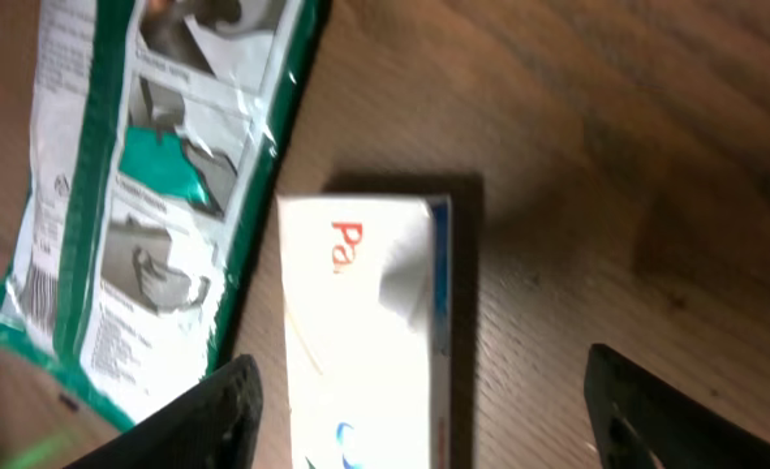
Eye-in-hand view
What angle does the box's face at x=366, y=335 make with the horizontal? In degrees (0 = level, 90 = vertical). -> 1°
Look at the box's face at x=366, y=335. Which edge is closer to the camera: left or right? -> the right edge
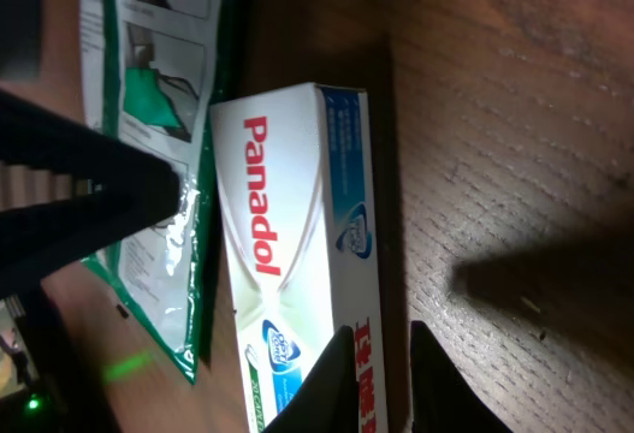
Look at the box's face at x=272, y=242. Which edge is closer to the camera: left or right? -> the right edge
